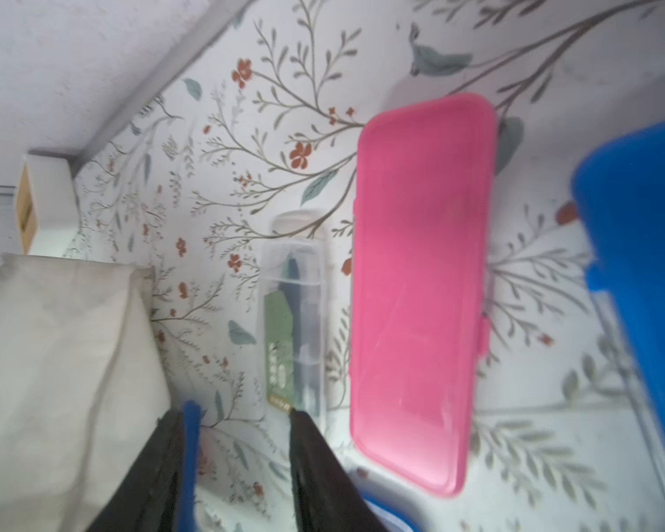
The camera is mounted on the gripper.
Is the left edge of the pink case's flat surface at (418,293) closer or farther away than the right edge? farther away
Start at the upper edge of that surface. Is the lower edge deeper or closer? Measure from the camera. deeper
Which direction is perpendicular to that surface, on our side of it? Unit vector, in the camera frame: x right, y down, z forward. (-0.47, 0.12, -0.87)
